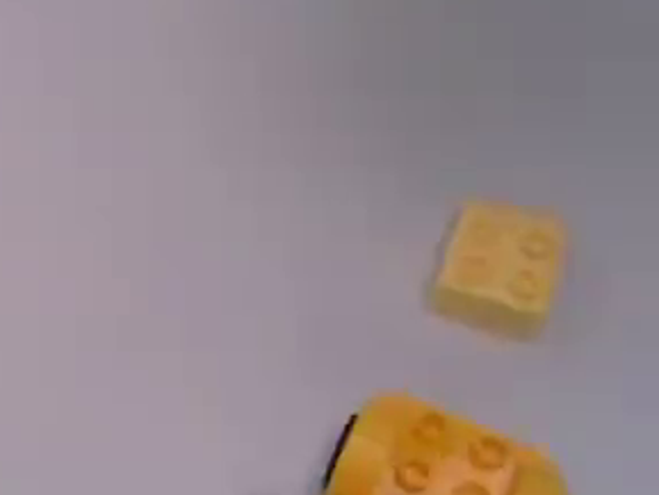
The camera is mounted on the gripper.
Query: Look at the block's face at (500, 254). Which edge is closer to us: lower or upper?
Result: Lower.
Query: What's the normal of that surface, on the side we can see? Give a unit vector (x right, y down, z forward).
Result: (0.00, -0.54, -0.84)
